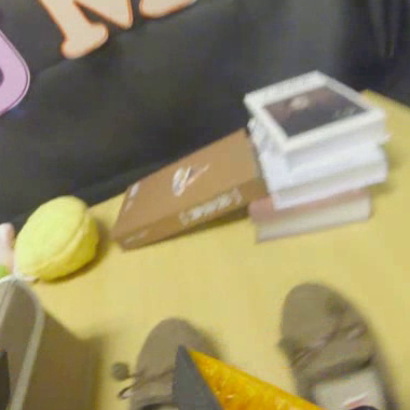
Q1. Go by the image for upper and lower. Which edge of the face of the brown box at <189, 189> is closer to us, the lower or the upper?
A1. lower

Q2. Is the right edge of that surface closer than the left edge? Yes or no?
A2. yes

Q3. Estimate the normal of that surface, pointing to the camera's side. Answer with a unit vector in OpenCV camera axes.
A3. x=-0.49, y=-0.71, z=-0.50

